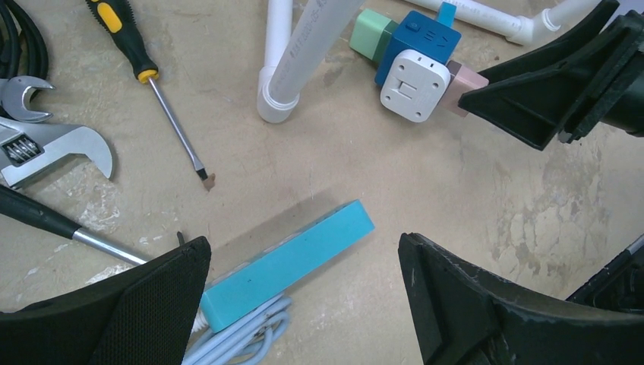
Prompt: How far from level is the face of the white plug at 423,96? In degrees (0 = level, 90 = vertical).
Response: 78°

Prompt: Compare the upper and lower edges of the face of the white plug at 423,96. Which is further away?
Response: the lower edge

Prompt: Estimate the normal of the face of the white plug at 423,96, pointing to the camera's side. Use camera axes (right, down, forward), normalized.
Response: x=-0.47, y=0.70, z=-0.53

